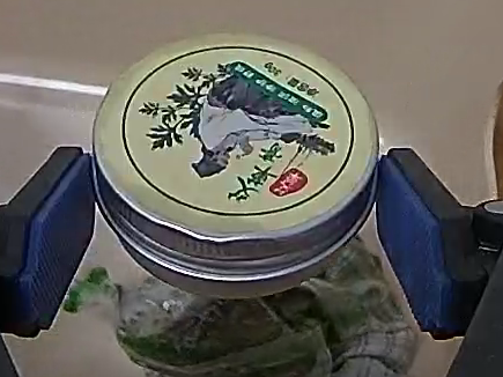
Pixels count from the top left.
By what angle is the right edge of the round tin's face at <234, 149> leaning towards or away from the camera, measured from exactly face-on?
Towards by 1°.
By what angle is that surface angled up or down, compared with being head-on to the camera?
Up by 37°.
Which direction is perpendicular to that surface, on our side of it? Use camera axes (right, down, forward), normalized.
(-0.01, -0.56, -0.83)
